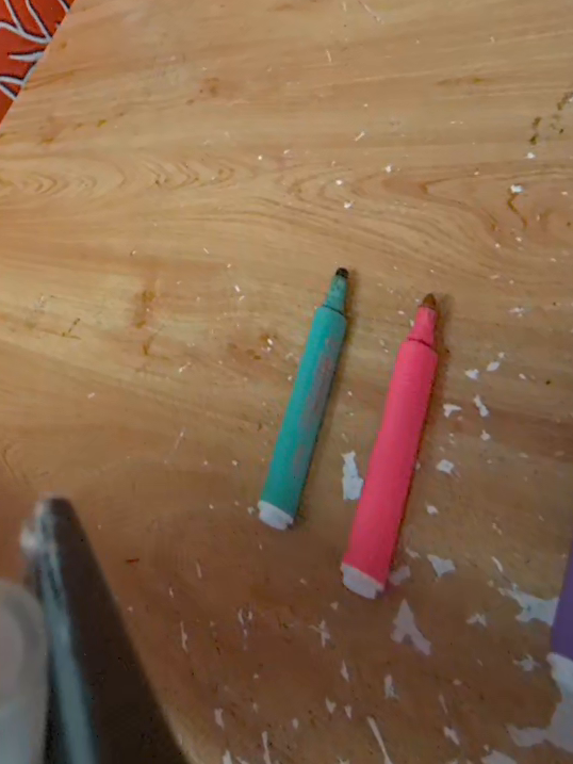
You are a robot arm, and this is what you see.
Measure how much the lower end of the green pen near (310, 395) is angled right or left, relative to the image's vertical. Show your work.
Ends: lower (273, 527); upper (346, 269)
Result: Left by 16 degrees.

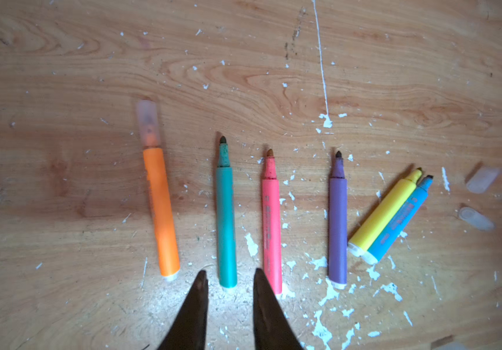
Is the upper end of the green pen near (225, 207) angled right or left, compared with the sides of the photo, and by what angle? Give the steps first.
Ends: upper (223, 136); lower (227, 288)
Result: Left by 2 degrees.

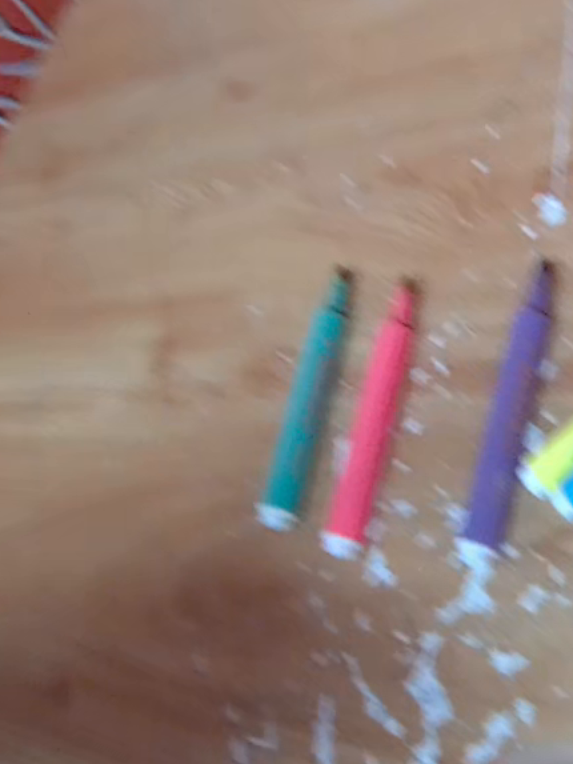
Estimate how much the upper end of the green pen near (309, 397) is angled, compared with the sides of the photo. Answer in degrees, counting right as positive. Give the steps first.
Ends: upper (343, 268); lower (274, 529)
Result: 15

